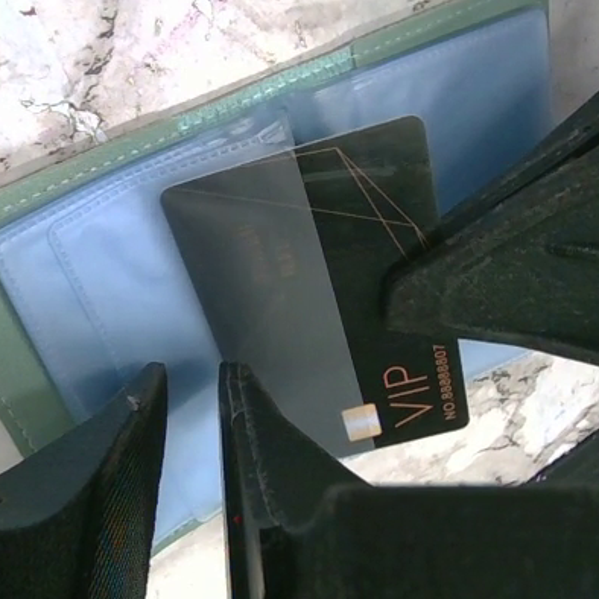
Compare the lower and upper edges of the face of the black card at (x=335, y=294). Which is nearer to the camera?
upper
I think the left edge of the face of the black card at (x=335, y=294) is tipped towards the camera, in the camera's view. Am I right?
yes
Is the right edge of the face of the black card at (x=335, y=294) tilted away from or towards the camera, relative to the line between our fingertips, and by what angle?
1° towards
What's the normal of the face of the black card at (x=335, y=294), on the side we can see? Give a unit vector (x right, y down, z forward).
x=0.09, y=0.42, z=-0.90
